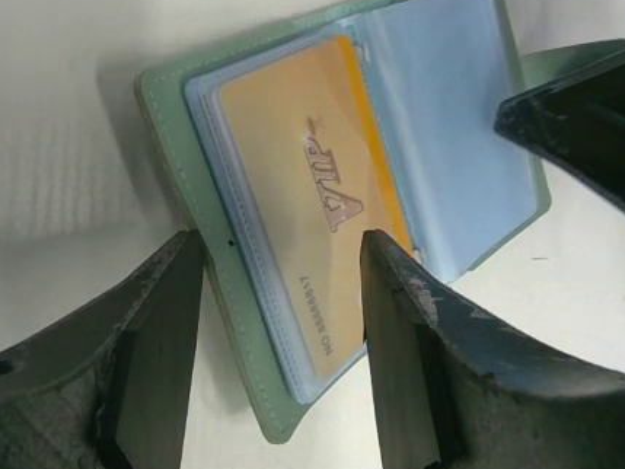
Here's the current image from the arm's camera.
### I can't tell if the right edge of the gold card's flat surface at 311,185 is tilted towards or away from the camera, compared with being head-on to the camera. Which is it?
Away from the camera

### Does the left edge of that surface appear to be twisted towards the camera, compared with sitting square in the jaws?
Yes

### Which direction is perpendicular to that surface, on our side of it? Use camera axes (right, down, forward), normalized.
[0.66, 0.04, -0.75]

